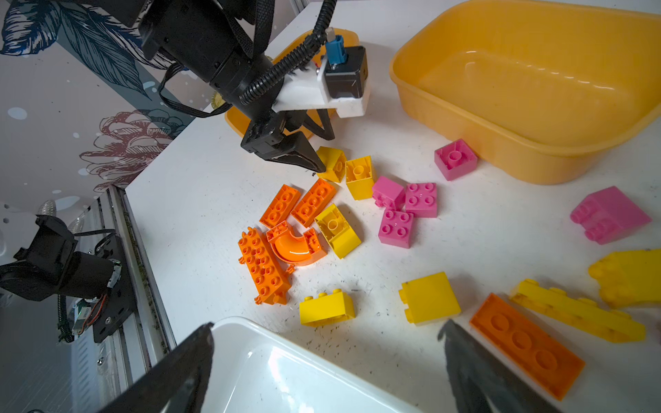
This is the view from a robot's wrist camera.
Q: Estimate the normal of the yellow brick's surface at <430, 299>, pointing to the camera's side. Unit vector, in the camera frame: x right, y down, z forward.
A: x=-0.36, y=-0.46, z=-0.81
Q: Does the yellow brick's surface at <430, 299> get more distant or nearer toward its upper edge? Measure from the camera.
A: more distant
